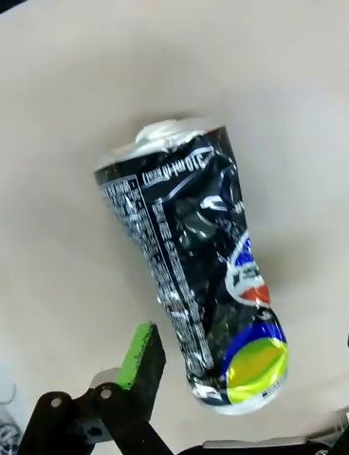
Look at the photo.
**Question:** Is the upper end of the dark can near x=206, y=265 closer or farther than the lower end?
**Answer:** closer

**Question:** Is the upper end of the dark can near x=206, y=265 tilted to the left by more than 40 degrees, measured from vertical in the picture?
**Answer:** no

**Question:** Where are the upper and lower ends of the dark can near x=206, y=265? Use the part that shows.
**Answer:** x=156, y=122 and x=255, y=409

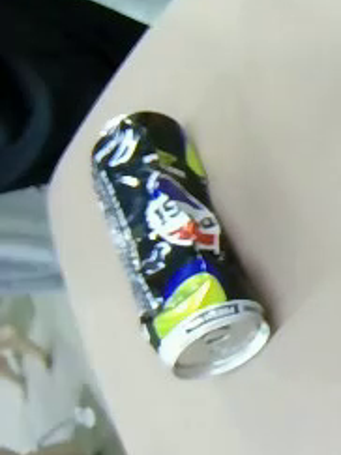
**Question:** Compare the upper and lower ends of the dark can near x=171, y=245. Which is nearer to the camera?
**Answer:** lower

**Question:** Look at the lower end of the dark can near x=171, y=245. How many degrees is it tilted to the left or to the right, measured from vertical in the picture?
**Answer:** 22 degrees right

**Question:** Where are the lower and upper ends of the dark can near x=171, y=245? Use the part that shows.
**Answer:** x=229, y=372 and x=123, y=114

